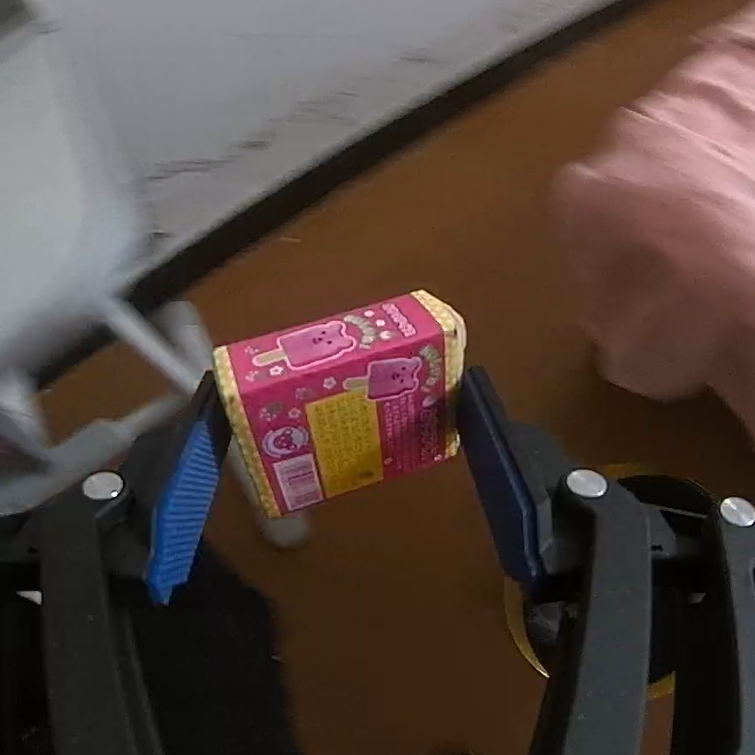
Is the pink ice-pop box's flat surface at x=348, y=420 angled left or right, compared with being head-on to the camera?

right

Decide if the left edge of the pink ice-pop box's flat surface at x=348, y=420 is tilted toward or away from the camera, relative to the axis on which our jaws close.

toward the camera

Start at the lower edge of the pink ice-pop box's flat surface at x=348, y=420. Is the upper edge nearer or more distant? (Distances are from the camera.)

nearer

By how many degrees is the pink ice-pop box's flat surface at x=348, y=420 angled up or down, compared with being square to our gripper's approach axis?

down by 3°

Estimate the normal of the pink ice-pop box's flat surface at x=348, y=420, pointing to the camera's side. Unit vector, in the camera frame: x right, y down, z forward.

x=0.31, y=0.50, z=-0.81

